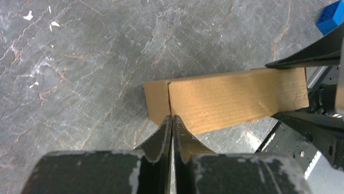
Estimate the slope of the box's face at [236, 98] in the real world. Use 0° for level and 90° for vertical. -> 2°.
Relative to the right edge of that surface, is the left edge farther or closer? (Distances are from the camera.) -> Closer.
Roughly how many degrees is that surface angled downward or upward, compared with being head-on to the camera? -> 3° up.
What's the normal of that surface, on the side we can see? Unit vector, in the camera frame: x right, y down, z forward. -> x=0.34, y=-0.05, z=-0.94
